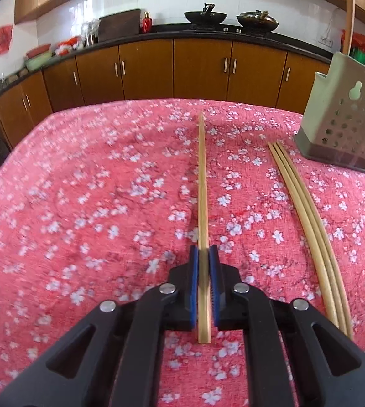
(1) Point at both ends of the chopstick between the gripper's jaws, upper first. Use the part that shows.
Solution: column 201, row 112 and column 205, row 343
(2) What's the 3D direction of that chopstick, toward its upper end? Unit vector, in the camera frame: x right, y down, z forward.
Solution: (0.06, -0.76, 0.65)
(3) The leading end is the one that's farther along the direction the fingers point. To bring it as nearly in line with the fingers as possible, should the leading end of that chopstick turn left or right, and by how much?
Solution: Turn it 1° right
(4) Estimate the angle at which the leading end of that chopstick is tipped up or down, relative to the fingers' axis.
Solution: 34° up
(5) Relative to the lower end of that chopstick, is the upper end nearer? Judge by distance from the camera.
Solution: No
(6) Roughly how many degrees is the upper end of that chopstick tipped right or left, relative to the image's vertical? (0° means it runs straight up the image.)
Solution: 1° left
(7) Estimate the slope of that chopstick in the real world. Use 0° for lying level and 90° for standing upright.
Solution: 2°
